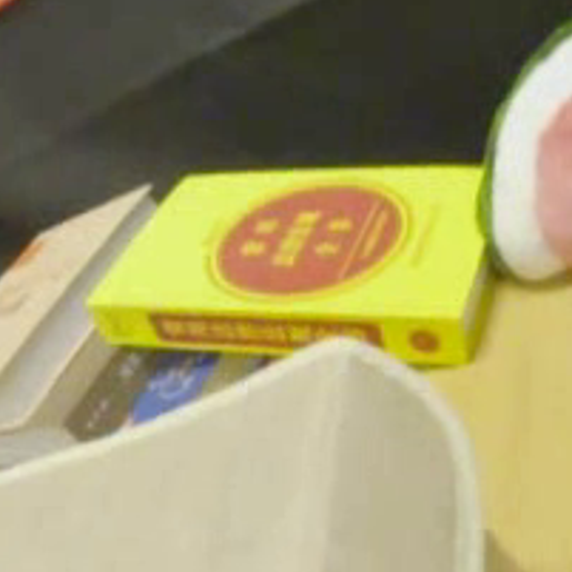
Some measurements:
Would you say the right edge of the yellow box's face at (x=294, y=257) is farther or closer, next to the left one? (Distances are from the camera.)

closer

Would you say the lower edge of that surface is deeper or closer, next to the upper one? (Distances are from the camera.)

closer

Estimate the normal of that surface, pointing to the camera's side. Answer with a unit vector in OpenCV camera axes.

x=-0.30, y=-0.72, z=-0.63

